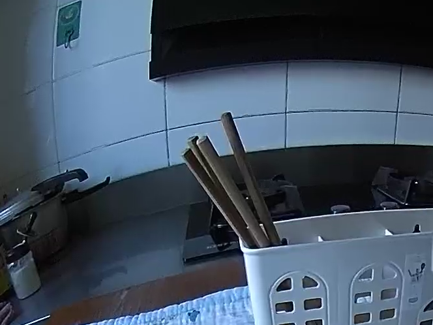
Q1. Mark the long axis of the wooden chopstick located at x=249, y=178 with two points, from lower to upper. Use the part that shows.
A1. x=276, y=245 and x=224, y=112

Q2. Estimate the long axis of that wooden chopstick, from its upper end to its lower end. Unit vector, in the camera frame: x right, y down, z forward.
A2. x=0.40, y=0.91, z=0.06

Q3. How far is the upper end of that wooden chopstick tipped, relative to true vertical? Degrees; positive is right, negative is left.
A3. -17

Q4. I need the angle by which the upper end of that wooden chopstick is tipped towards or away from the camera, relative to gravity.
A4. away by 2 deg

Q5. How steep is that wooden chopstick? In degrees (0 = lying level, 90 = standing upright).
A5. 73 deg

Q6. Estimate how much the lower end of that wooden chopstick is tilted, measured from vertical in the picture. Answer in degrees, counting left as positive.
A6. -21

